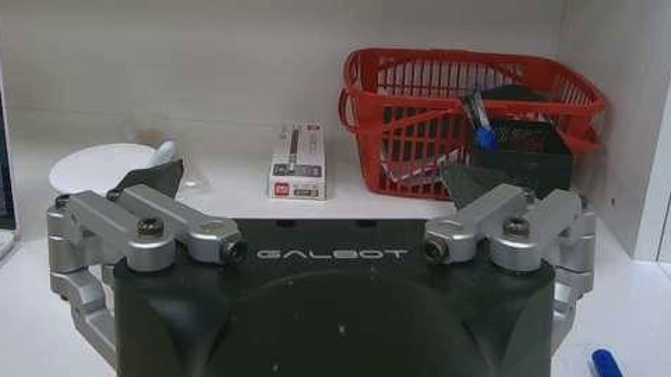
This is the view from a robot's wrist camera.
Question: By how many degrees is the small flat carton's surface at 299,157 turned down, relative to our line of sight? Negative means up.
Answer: -63

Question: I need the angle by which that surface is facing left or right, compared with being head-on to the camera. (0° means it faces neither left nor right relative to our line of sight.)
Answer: 1° right

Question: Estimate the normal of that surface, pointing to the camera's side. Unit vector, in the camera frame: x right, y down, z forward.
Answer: x=0.03, y=-0.87, z=-0.50

